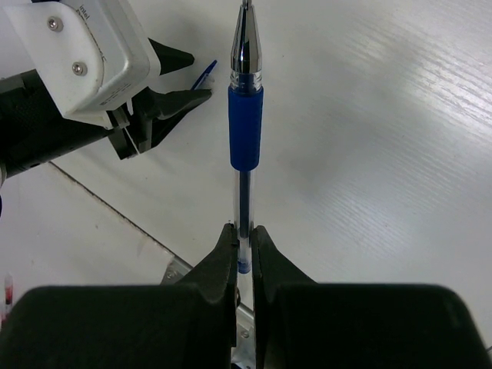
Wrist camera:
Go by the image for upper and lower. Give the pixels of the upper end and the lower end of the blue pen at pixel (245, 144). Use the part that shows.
(247, 0) and (243, 273)
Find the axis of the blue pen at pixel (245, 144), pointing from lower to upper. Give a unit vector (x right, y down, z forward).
(0.02, -0.68, -0.73)
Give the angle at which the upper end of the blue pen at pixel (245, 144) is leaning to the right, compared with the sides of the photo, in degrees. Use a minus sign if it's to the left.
1
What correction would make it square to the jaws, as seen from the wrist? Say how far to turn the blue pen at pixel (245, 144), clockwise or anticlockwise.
Turn it 2 degrees anticlockwise
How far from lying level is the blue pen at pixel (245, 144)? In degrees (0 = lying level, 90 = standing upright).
23 degrees
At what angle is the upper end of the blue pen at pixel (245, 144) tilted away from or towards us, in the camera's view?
48 degrees towards us
